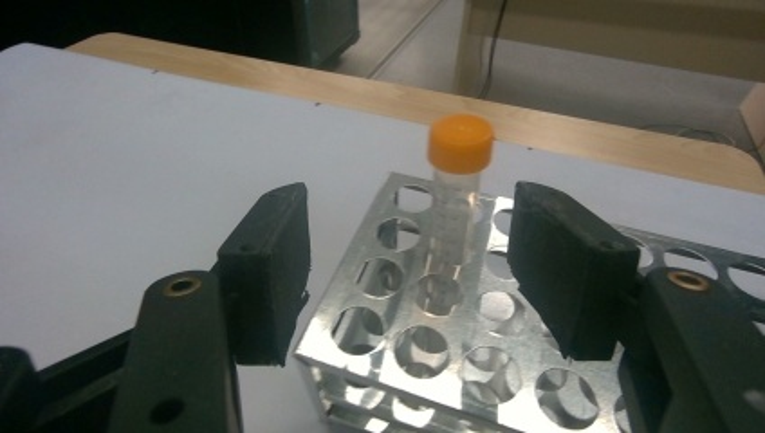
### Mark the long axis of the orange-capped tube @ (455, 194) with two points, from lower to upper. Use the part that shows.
(449, 273) and (460, 114)

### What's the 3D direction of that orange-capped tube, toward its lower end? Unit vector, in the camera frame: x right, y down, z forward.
[0.07, 0.72, 0.69]

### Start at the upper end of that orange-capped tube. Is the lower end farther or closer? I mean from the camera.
Farther.

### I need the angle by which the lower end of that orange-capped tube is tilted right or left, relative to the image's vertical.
4° left.

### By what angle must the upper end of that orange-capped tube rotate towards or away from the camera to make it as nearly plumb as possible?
Turn it 1° towards the camera.

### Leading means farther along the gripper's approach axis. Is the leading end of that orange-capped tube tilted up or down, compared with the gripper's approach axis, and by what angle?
63° down.

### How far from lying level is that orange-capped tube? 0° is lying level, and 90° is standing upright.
85°.

